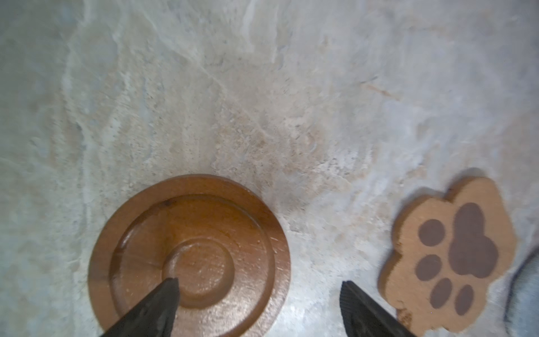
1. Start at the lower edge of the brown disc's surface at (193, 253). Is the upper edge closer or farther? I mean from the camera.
closer
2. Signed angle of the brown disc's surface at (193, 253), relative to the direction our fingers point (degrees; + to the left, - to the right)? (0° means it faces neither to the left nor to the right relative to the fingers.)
-12
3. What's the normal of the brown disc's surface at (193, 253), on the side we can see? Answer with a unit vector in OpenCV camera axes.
[0.23, 0.14, -0.96]
